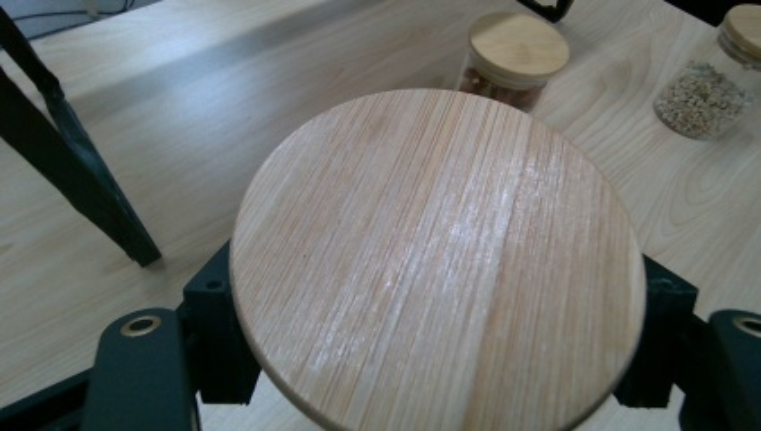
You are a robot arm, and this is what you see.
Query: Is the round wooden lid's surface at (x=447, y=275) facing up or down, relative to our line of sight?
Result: Up
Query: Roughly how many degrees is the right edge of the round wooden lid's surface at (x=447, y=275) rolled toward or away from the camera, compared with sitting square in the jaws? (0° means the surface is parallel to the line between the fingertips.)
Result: 0 degrees
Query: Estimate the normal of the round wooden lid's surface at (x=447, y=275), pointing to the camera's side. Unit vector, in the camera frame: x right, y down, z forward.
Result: [0.01, -0.55, -0.83]
